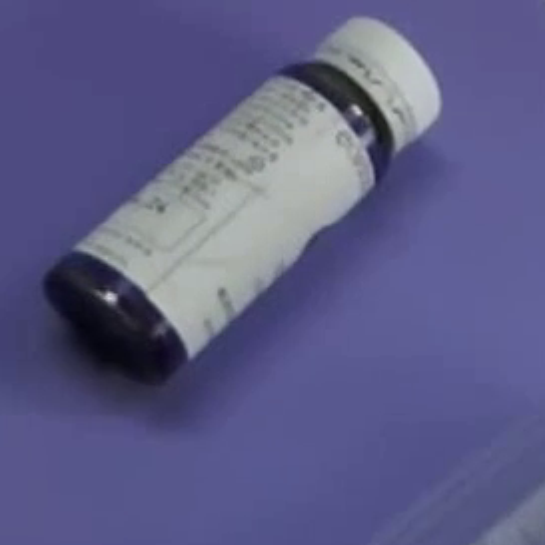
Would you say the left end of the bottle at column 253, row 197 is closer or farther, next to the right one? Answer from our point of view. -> Closer
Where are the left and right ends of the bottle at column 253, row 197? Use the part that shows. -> column 88, row 348 and column 416, row 50
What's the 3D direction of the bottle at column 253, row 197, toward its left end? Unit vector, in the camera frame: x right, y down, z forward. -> (-0.65, 0.65, -0.39)
